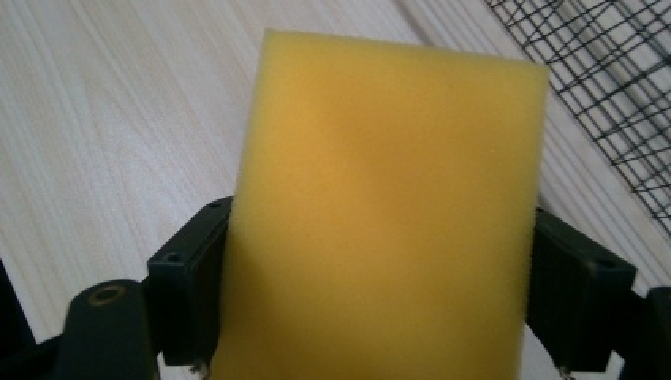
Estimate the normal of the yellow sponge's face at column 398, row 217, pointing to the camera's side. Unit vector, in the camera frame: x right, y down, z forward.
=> [-0.03, -0.06, -1.00]
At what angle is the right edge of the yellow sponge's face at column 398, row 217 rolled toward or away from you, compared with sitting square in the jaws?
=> toward me by 2°
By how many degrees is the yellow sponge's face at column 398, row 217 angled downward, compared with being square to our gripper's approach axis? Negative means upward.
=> -20
